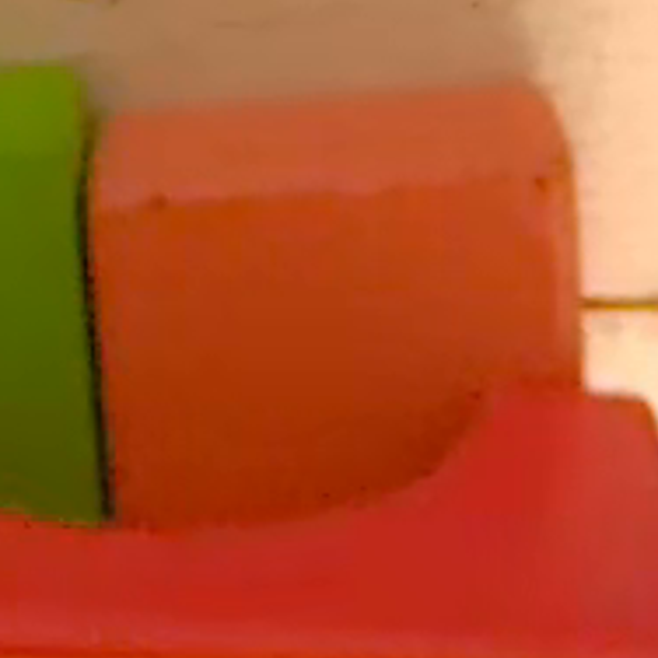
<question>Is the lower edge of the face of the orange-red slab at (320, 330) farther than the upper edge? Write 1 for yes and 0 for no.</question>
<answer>1</answer>
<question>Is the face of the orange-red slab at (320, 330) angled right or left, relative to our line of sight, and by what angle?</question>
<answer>0 degrees</answer>
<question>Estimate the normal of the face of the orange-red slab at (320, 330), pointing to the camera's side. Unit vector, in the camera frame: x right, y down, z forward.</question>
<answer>[0.01, 0.33, -0.94]</answer>
